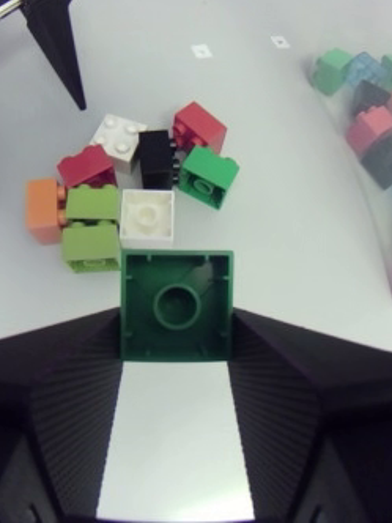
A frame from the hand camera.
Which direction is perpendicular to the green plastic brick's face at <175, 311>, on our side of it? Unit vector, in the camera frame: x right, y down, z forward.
x=0.09, y=-0.14, z=-0.99
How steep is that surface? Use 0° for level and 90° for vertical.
8 degrees.
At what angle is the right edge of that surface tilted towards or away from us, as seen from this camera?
Away from us by 2 degrees.
